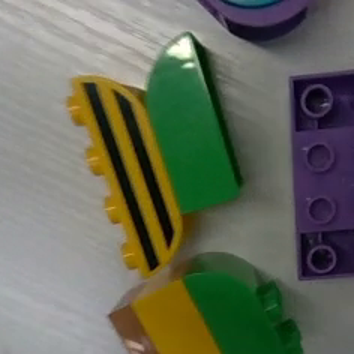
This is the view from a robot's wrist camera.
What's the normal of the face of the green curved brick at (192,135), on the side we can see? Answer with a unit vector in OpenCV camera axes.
[-0.13, 0.07, -0.99]
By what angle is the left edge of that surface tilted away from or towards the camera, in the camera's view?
away from the camera by 6 degrees
